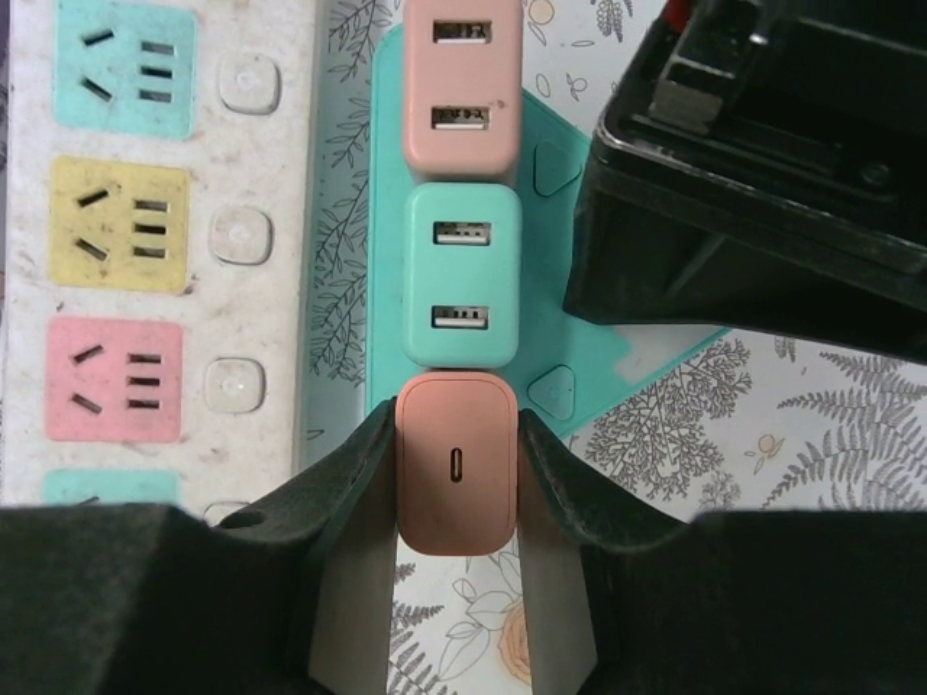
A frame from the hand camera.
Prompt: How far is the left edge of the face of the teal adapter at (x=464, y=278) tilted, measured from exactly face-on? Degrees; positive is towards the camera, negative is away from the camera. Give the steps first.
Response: Normal (right, down, forward): x=-0.02, y=0.07, z=-1.00
Result: -1

